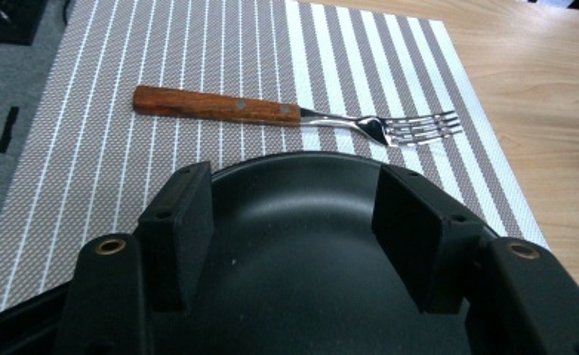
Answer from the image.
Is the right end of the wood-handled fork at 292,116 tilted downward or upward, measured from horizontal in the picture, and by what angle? down by 7 deg
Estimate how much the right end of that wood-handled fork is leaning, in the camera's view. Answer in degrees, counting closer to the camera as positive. -22
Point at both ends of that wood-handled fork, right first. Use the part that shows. 459,137 and 133,98
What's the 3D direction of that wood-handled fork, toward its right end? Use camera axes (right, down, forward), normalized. x=0.95, y=0.07, z=0.31
